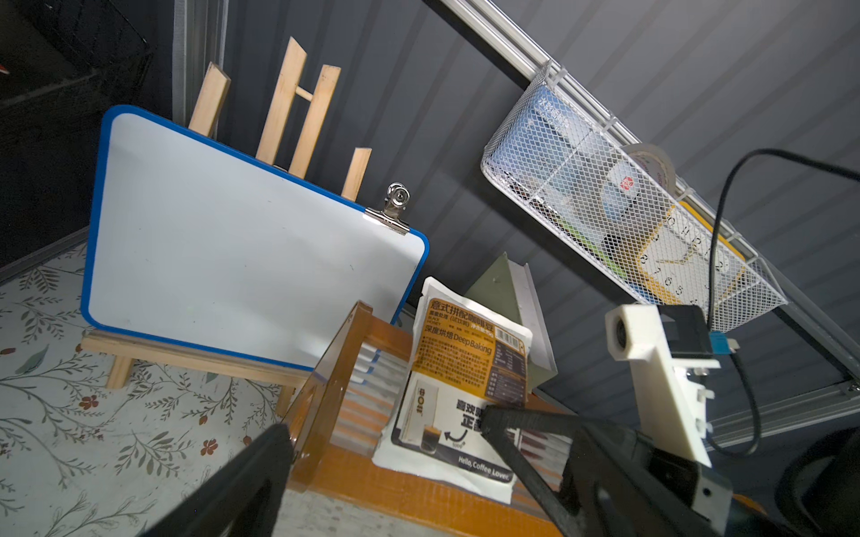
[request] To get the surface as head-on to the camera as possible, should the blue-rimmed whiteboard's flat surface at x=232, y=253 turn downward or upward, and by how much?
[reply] Turn it up by 26 deg.
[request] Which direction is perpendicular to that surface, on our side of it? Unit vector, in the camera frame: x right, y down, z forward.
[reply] [0.22, 0.46, -0.86]
